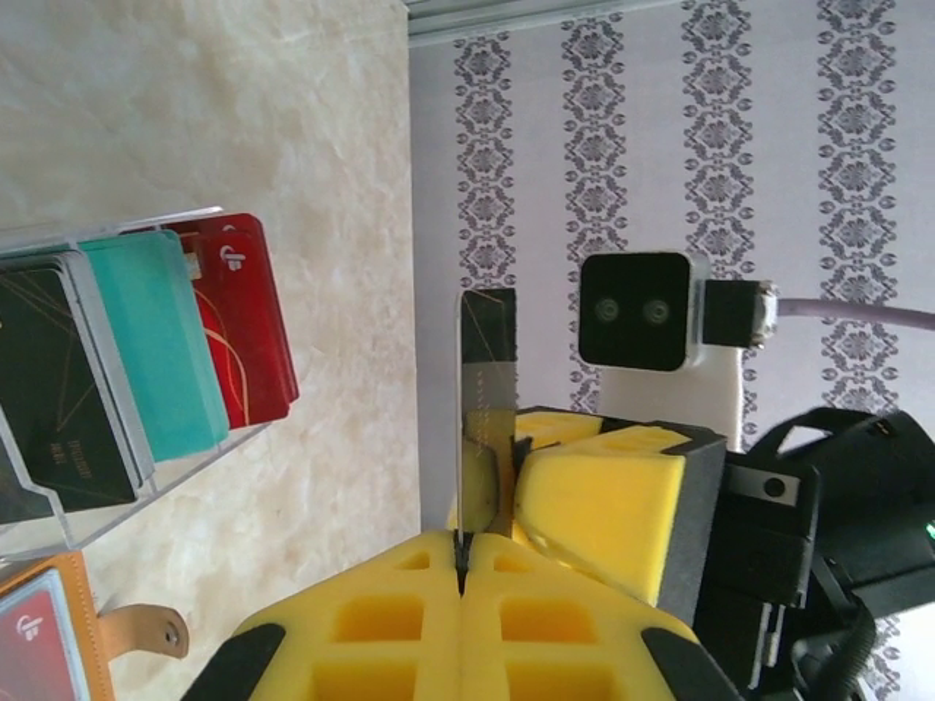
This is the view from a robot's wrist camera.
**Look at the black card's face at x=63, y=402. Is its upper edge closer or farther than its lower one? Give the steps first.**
Normal (right, down, forward): (0.17, 0.32, -0.93)
Result: closer

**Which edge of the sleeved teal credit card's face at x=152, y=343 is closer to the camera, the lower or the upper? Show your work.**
Normal (right, down, forward): (0.48, 0.22, -0.85)
Result: upper

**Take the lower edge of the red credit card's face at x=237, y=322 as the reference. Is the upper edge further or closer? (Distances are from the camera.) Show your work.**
Normal (right, down, forward): (0.33, 0.23, -0.92)
Result: closer

